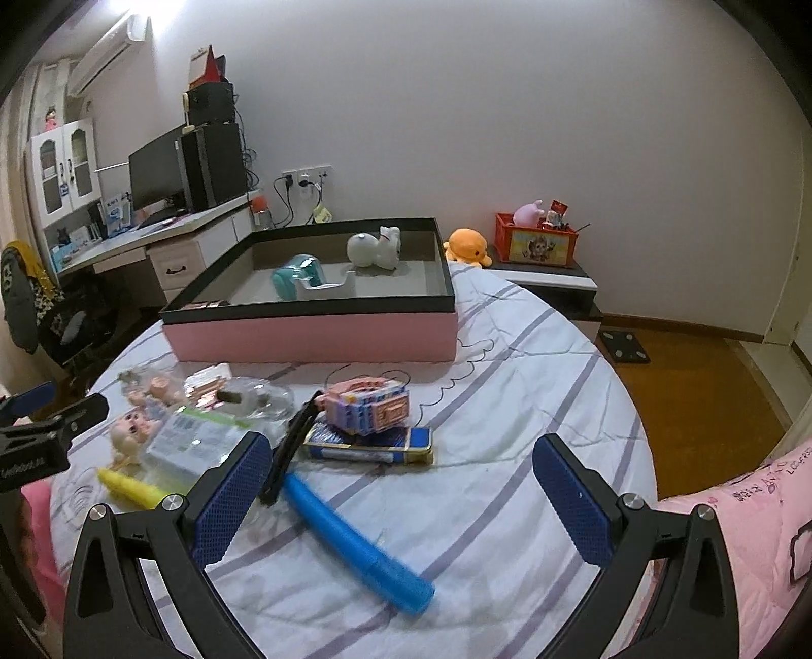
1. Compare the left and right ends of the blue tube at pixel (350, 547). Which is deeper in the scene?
Left
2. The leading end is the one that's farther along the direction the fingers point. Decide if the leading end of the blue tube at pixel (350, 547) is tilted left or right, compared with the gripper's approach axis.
Left
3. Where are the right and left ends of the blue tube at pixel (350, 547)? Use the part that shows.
(427, 607) and (282, 478)
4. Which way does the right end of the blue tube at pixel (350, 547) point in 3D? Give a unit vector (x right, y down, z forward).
x=0.76, y=0.33, z=-0.56
